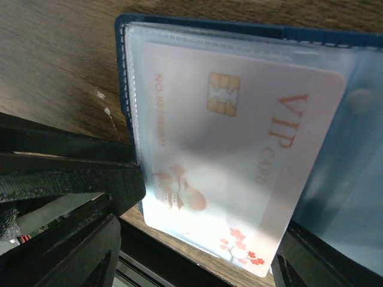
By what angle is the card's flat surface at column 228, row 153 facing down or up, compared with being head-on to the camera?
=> down by 31°
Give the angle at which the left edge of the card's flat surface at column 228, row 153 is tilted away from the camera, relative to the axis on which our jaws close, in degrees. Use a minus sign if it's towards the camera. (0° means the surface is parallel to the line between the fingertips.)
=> 26
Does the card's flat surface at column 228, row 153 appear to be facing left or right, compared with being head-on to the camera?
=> left
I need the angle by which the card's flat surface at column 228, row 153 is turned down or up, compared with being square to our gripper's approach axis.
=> down by 5°
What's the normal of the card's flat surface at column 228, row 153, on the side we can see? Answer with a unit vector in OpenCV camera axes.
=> [-0.44, 0.45, -0.78]
